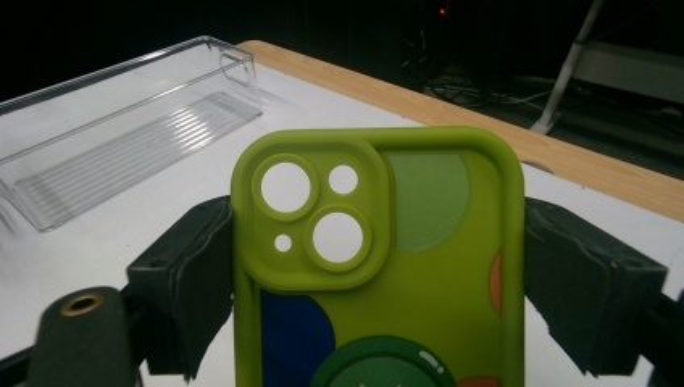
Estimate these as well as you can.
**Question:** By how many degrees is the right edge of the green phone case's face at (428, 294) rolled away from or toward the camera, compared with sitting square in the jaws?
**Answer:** 1° toward.

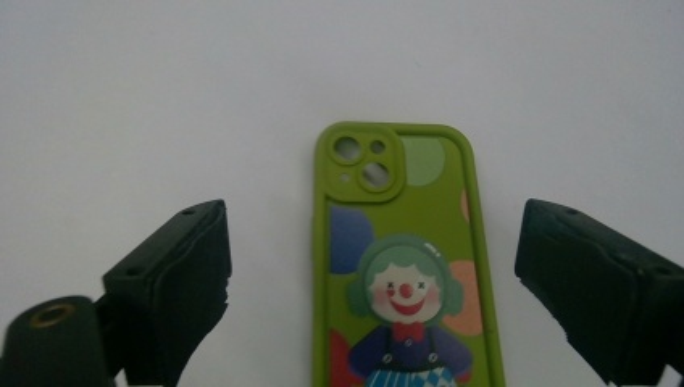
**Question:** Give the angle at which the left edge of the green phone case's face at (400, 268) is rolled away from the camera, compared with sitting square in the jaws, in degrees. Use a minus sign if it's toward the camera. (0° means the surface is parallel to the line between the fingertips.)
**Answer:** -4

